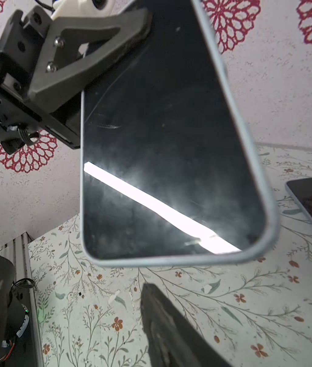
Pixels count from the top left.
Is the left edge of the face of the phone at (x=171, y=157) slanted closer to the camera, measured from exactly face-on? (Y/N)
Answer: N
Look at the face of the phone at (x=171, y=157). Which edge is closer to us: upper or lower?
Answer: The lower edge
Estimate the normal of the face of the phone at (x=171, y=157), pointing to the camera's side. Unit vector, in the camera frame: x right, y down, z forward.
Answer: (-0.40, -0.33, -0.86)
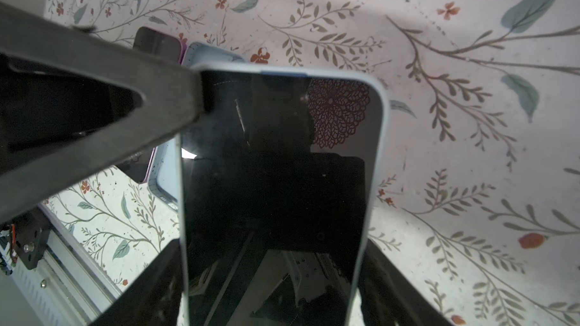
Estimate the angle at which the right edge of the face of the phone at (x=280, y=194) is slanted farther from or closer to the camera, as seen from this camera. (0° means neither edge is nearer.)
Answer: 0 degrees
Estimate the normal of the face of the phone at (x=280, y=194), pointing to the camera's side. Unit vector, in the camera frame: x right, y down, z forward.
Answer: (0.05, 0.33, -0.94)
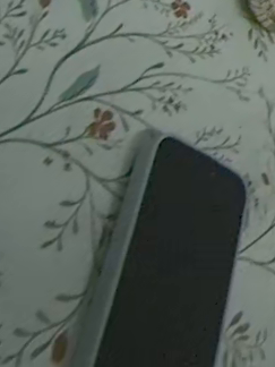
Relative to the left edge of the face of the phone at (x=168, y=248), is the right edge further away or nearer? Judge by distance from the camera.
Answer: Further away
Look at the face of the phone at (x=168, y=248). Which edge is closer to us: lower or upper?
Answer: The lower edge
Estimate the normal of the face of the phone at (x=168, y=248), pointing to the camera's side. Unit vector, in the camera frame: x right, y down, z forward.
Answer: (0.73, -0.31, -0.61)
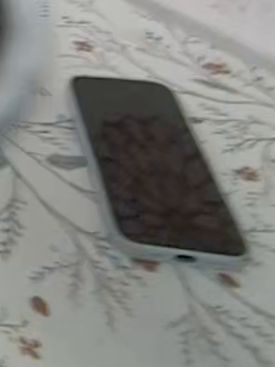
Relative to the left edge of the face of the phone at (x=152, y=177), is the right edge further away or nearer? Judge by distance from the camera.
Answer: Further away
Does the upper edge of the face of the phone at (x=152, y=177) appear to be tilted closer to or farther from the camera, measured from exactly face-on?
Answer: Farther from the camera
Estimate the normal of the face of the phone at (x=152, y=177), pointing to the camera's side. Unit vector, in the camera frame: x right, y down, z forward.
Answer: (0.21, -0.72, -0.66)
